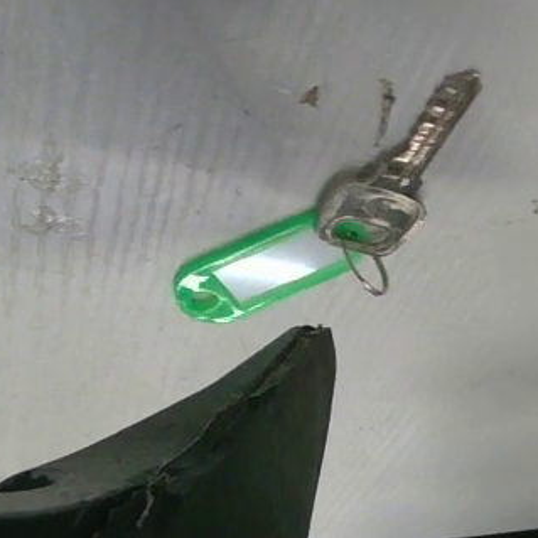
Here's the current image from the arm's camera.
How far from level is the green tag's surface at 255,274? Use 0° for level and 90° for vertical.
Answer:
2°
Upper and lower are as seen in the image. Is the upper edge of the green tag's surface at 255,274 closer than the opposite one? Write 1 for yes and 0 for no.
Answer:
1
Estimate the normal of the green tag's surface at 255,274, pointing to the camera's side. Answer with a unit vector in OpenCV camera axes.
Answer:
[0.16, 0.75, -0.64]
